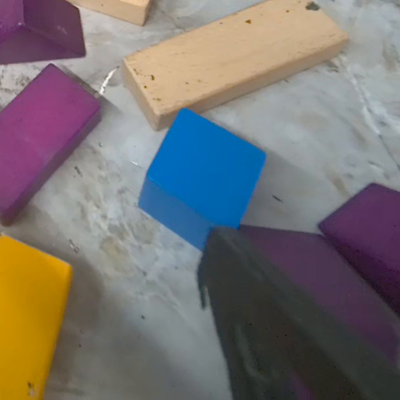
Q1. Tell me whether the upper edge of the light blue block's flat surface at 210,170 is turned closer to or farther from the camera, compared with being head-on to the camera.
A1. Farther

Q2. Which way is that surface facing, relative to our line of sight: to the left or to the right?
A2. Right

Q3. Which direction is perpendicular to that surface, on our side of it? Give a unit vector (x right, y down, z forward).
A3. [0.25, -0.29, -0.92]

